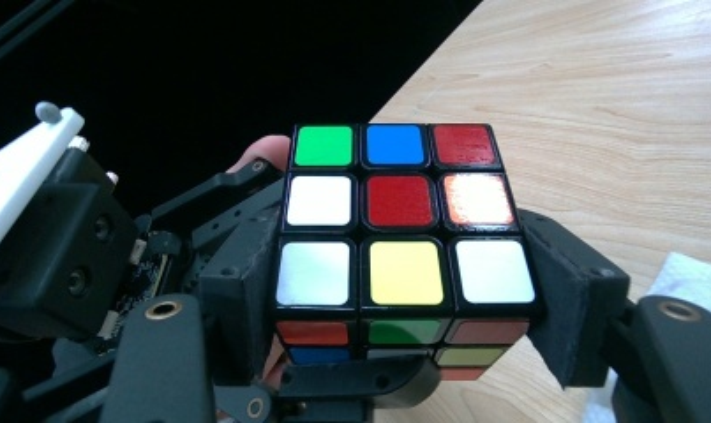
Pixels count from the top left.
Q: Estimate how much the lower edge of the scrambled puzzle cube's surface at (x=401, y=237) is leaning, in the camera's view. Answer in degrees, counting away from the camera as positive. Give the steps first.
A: Normal (right, down, forward): [0.02, -0.53, -0.85]
Result: -29
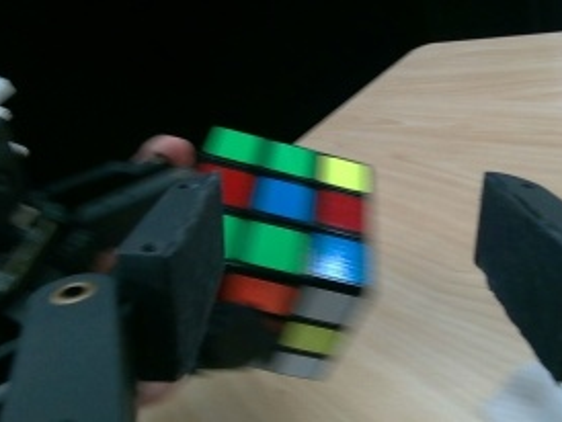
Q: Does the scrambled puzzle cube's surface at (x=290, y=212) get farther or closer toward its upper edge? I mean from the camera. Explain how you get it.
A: Normal (right, down, forward): [0.11, -0.62, -0.78]
Result: farther
